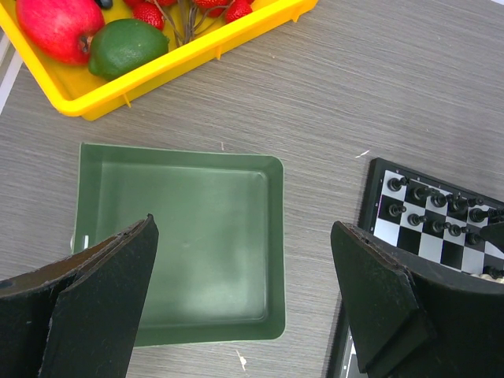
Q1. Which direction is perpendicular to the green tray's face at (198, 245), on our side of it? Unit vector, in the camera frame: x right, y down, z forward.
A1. [0.19, -0.19, -0.96]

